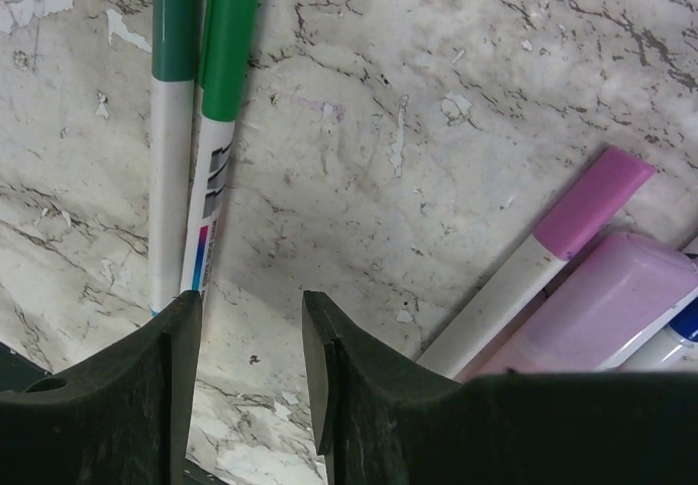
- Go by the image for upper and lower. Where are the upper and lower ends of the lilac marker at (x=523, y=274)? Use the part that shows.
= (x=634, y=156) and (x=430, y=374)
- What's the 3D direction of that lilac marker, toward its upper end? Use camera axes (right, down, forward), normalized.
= [0.45, -0.76, -0.47]
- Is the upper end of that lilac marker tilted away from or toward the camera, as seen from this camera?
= Toward the camera
